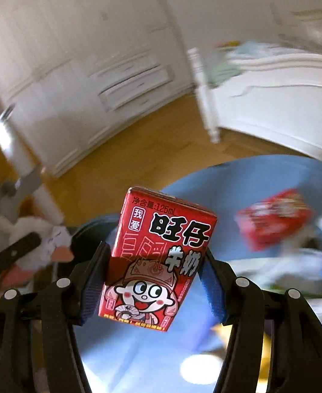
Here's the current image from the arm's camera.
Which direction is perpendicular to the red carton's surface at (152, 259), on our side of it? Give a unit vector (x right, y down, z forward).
(0.03, 0.10, -0.99)
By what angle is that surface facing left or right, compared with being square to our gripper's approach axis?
Left by 2 degrees.
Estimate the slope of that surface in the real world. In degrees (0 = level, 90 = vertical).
49 degrees.
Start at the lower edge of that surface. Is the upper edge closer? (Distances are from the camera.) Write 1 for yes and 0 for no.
1
